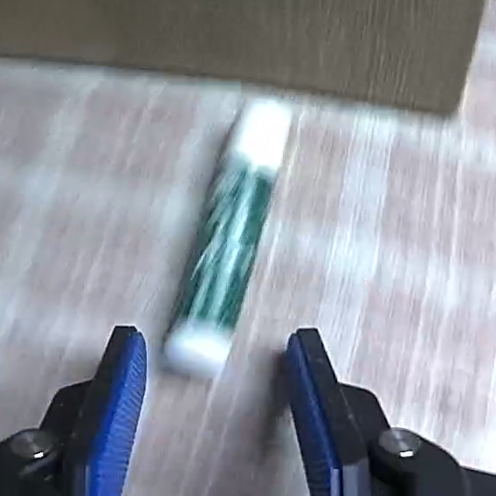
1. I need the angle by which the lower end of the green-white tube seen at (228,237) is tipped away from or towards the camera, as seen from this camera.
23° towards
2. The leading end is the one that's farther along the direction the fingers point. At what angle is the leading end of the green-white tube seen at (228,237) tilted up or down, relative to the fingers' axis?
50° up
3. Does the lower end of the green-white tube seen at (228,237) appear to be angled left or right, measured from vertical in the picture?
left
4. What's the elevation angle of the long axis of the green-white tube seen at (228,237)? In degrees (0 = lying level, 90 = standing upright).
7°
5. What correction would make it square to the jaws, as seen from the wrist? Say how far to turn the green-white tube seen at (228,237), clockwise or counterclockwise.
turn it 21° counterclockwise
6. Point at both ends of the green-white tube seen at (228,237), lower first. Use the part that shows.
(186,377) and (270,98)
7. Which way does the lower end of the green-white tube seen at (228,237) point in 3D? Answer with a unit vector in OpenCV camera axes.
x=-0.25, y=0.90, z=-0.36
